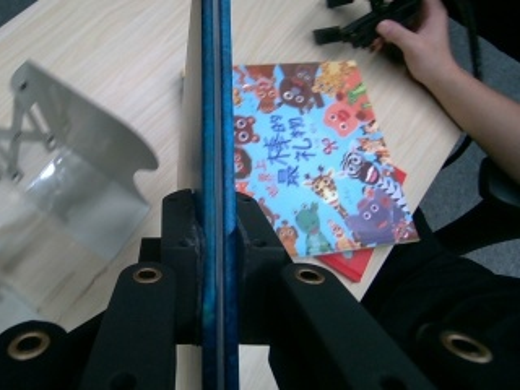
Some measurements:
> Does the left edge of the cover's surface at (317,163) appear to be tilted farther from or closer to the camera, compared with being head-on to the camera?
closer
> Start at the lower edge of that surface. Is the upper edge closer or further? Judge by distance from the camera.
further
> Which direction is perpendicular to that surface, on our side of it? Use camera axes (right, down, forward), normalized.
x=0.31, y=-0.32, z=-0.89
